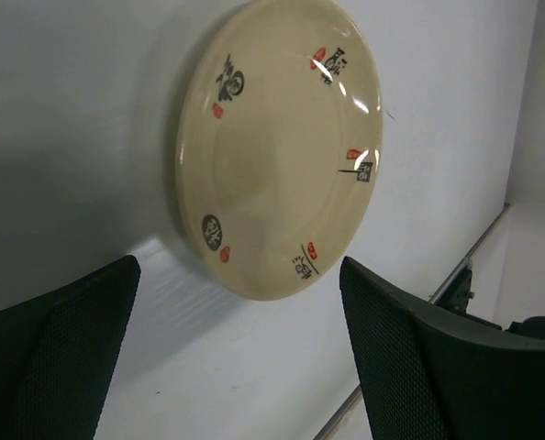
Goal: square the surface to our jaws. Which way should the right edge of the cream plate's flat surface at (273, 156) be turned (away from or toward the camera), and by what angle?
turn it toward the camera by 42°
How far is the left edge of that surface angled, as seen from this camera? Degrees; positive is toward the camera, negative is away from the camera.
46
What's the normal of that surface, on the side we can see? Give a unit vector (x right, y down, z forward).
(0.71, 0.20, -0.68)
